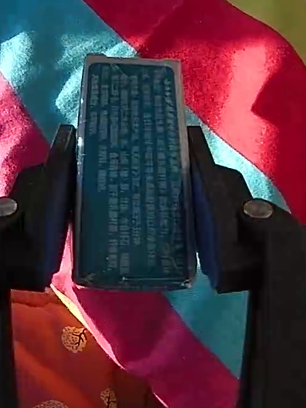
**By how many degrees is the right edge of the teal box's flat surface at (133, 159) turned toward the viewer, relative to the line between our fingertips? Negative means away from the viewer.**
-3

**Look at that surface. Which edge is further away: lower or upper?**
the upper edge

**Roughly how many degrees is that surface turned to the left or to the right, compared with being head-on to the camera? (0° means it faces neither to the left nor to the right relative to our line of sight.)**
to the right by 4°

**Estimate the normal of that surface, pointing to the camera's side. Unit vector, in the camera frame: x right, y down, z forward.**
[0.11, -0.18, -0.98]

